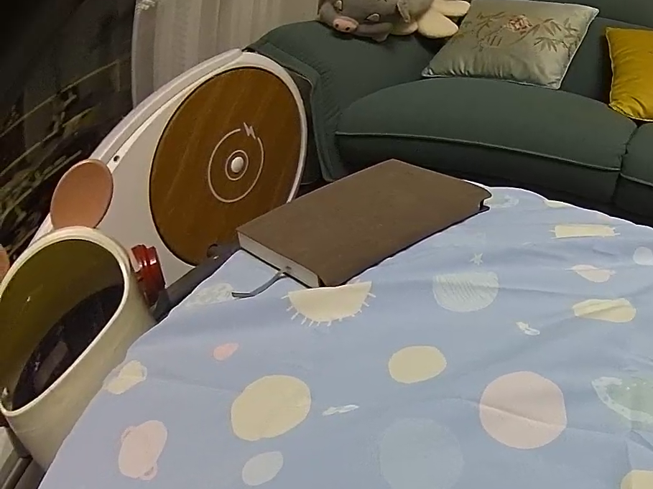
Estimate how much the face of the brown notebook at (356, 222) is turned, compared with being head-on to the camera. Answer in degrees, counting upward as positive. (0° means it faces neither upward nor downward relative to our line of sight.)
62
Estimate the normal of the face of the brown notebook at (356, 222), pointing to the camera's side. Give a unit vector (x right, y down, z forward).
x=-0.12, y=-0.86, z=-0.50
